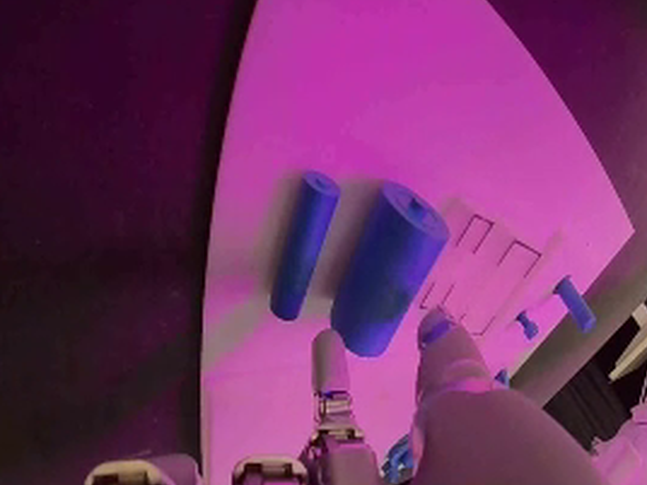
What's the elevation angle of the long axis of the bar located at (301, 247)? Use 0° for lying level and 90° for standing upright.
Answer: 1 degree
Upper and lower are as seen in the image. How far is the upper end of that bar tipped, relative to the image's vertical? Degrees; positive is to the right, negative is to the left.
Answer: 17
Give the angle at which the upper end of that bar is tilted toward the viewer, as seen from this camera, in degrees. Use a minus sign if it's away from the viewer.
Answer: 31
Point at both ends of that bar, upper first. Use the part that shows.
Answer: (325, 176) and (280, 318)
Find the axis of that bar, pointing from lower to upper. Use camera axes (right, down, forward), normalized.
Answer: x=0.35, y=-0.81, z=-0.47
